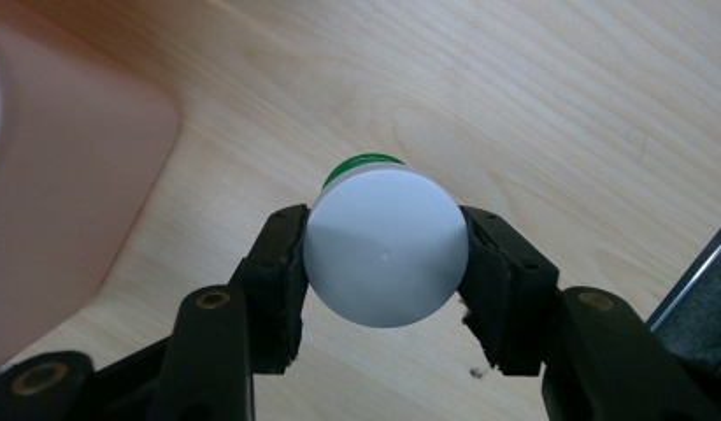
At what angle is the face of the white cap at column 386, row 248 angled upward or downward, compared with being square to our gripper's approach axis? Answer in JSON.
{"direction": "up", "degrees": 7}
